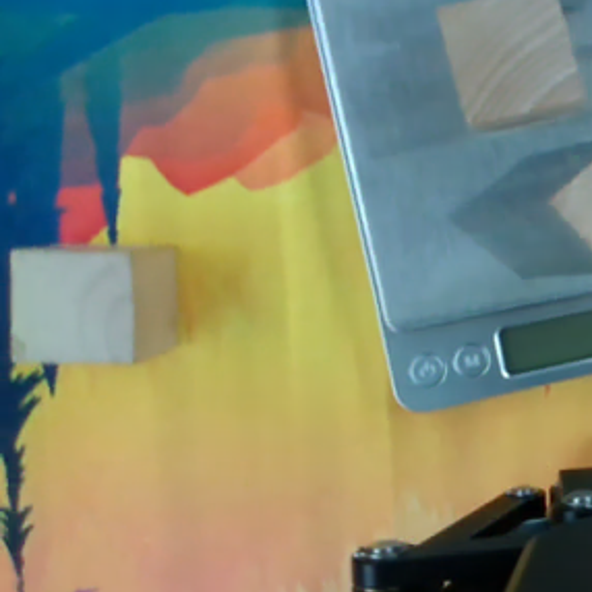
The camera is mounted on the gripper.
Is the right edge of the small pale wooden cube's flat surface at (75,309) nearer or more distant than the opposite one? nearer
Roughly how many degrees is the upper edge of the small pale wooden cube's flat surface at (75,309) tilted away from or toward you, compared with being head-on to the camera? 6° toward me
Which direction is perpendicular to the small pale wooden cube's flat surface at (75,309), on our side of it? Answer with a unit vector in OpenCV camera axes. x=-0.25, y=0.09, z=-0.97
